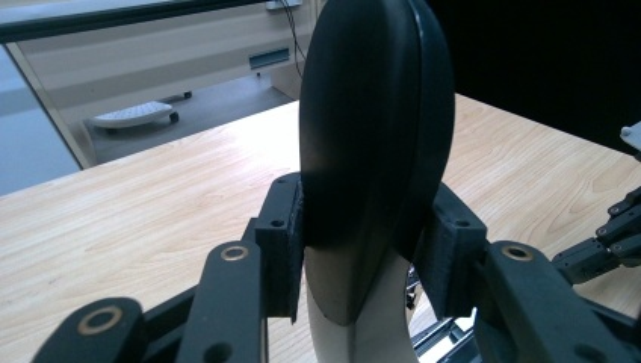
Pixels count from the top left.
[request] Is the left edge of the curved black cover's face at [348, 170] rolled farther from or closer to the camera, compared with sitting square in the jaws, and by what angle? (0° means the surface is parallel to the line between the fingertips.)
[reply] Farther by 55 degrees
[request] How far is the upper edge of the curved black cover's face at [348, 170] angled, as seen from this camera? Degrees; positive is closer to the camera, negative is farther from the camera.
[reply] 8
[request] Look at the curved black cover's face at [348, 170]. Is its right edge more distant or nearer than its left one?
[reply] Nearer
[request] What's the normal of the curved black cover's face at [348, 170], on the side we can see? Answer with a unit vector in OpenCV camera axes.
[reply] [-0.82, 0.11, -0.56]
